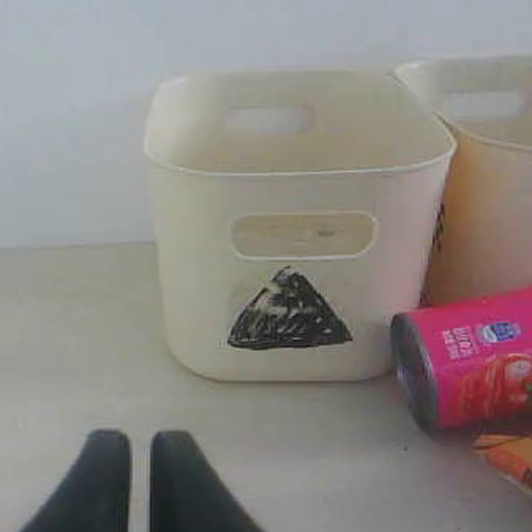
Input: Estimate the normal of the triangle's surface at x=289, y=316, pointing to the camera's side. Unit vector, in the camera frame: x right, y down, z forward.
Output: [0.11, 0.52, -0.85]
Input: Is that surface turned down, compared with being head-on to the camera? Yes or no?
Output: yes
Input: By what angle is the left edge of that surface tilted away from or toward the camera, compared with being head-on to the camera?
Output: 9 deg toward
